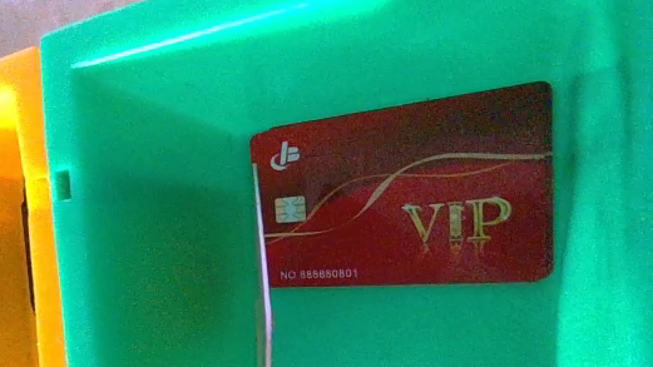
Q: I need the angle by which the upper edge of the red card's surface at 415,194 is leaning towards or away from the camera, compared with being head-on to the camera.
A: 2° away from the camera
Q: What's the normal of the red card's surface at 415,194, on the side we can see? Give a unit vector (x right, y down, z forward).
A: [-0.30, -0.06, -0.95]
